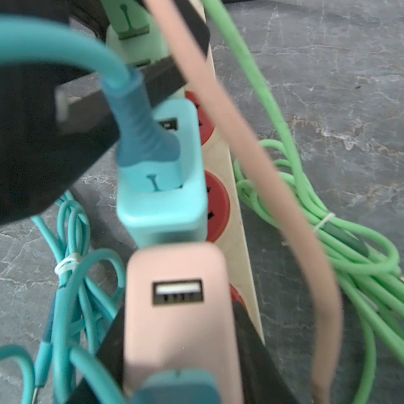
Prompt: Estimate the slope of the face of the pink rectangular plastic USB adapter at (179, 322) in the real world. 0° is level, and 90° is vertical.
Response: 6 degrees

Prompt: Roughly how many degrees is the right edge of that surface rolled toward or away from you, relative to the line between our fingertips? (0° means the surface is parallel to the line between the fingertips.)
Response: 3 degrees toward

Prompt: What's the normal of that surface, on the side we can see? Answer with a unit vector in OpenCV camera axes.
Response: (0.01, -0.30, -0.95)

